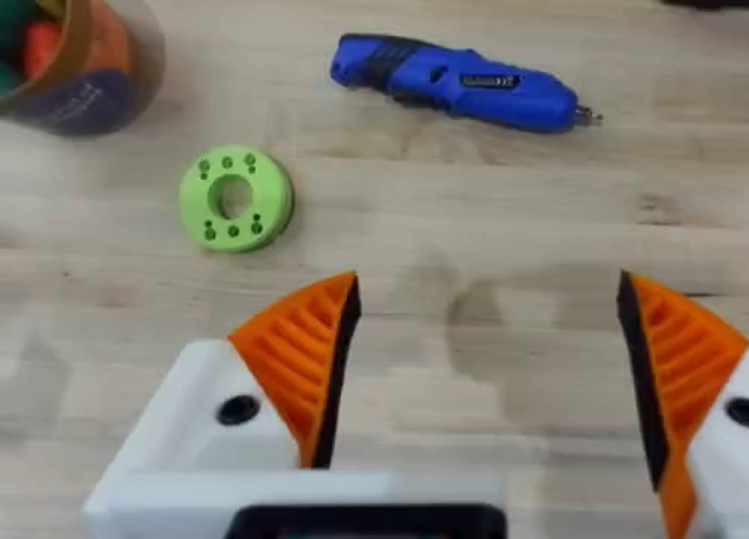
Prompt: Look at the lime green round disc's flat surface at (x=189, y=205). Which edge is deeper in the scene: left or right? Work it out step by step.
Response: Normal (right, down, forward): x=-0.20, y=-0.06, z=-0.98
Result: the left edge

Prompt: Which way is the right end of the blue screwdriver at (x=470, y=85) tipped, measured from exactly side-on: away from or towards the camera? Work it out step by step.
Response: Ends: right (x=601, y=119); left (x=333, y=50)
Axis, left to right (right, down, forward): x=0.94, y=0.27, z=-0.23
Result: towards the camera

